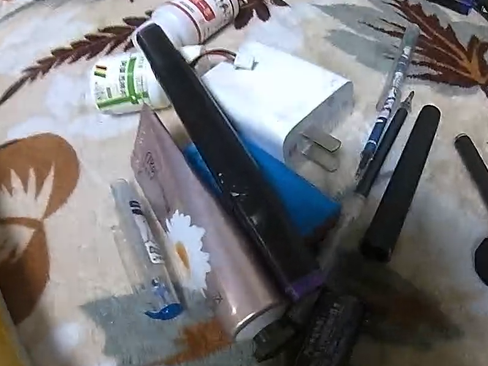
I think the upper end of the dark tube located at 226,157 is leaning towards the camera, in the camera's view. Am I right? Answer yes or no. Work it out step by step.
Ends: upper 144,24; lower 309,293
Axis, lower to upper (right, down, forward): (-0.46, -0.76, 0.45)
Result: no
